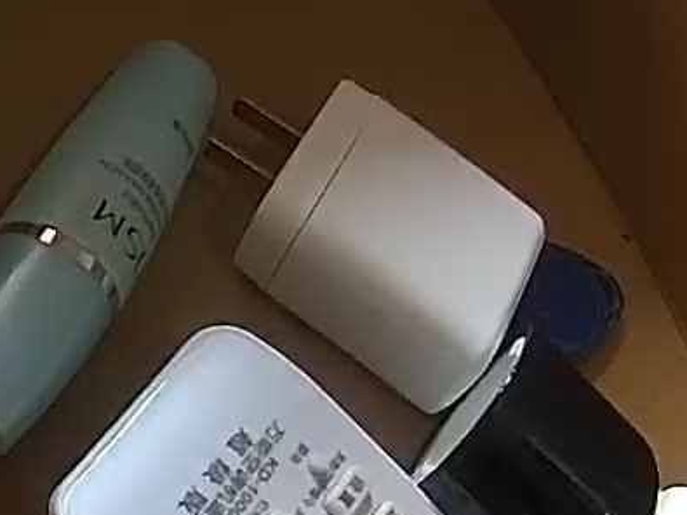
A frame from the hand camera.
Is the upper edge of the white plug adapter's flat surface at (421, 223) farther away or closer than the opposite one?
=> farther away
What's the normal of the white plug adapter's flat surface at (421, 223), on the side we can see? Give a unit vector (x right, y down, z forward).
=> [0.32, -0.48, -0.81]
